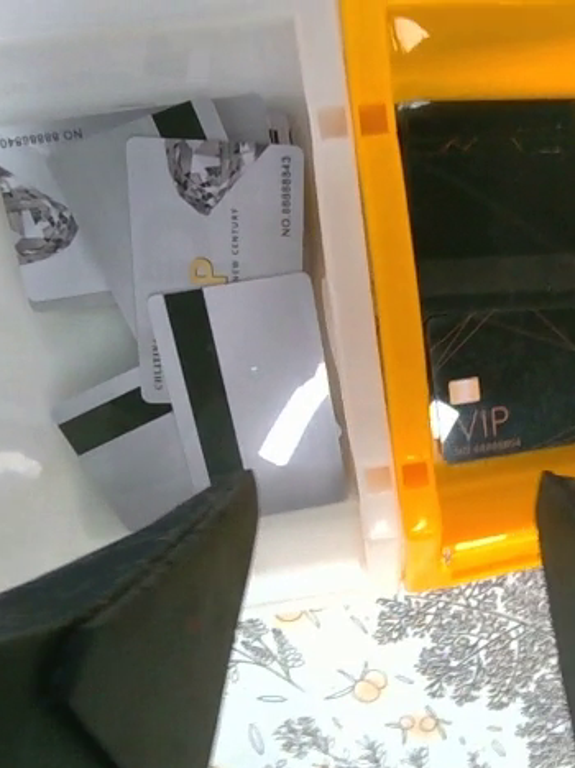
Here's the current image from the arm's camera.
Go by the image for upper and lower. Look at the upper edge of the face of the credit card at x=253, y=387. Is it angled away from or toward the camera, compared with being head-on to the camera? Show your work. Normal (right, down, forward): (-0.03, 0.17, -0.99)
Result: toward the camera
